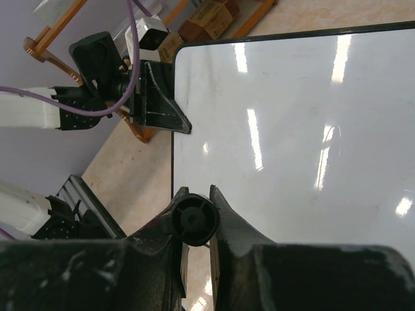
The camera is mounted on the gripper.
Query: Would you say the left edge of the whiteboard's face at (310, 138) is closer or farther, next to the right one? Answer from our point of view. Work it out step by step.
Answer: Normal (right, down, forward): x=-0.66, y=0.19, z=-0.72
Result: farther
